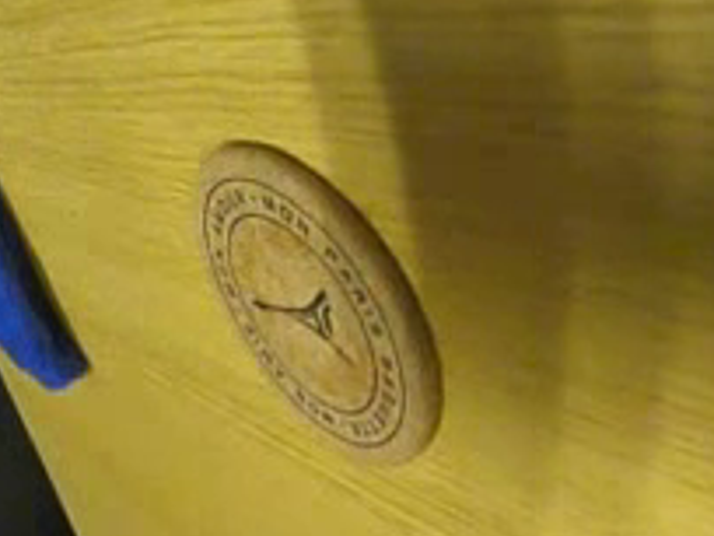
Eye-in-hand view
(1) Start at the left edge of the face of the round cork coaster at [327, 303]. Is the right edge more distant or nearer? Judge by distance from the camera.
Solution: Nearer.
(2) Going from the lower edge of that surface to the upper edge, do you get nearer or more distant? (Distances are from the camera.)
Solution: Nearer.
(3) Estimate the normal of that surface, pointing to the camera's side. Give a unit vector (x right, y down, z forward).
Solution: [-0.70, 0.51, -0.49]
